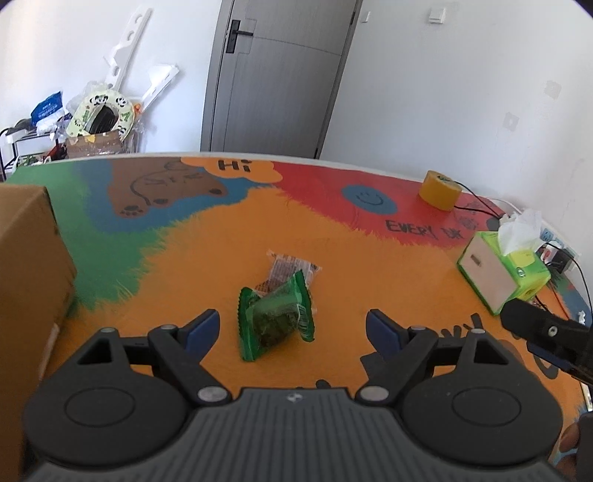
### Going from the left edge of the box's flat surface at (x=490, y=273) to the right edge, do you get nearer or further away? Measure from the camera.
Nearer

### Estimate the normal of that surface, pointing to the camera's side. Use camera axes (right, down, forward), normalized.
(-0.95, 0.01, -0.32)

